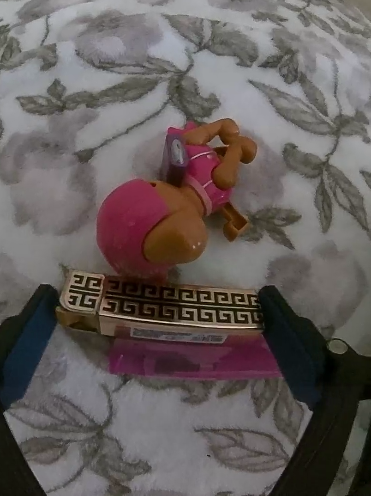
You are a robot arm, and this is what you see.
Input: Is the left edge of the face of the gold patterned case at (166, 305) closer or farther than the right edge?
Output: Closer
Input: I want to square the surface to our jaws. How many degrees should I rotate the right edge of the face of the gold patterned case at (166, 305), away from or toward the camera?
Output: Turn it 5 degrees toward the camera
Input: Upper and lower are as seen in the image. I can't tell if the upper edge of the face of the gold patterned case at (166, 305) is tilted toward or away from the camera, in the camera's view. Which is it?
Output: Away
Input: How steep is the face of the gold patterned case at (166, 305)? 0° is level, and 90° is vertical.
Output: 33 degrees
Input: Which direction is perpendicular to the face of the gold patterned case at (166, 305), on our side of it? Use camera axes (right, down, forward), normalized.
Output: [0.18, -0.67, -0.72]
